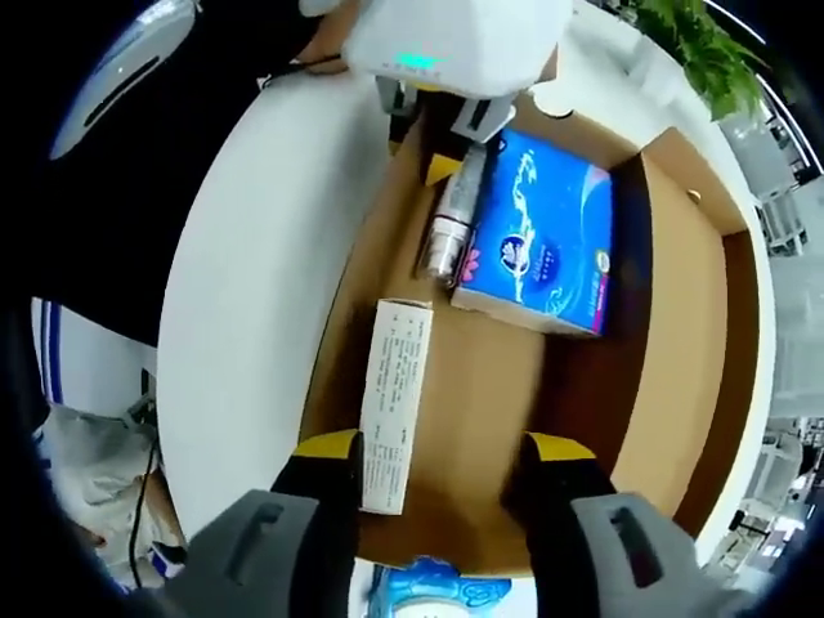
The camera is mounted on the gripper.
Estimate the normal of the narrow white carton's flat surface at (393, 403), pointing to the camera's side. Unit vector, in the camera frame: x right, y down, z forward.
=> [0.01, -0.18, -0.98]
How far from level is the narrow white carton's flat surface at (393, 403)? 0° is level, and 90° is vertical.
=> 3 degrees
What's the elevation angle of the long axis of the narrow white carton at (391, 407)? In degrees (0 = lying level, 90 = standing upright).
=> 2 degrees
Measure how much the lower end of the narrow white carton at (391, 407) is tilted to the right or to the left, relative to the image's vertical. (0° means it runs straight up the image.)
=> 6 degrees to the left
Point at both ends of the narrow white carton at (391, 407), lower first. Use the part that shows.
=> (381, 514) and (404, 300)
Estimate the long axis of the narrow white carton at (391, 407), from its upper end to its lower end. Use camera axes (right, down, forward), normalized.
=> [-0.12, 0.98, -0.18]
